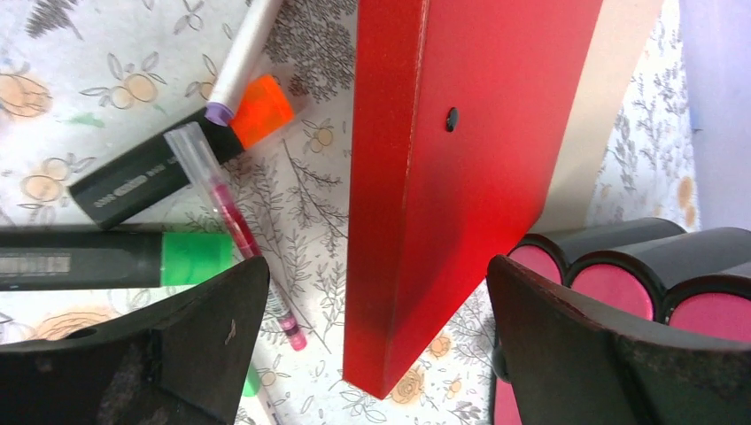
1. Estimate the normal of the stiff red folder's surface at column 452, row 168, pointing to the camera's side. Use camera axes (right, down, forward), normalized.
[0.82, 0.28, -0.50]
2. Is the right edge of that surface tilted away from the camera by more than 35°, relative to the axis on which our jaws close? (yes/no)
yes
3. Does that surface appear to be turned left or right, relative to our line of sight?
right
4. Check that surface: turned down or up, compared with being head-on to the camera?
down
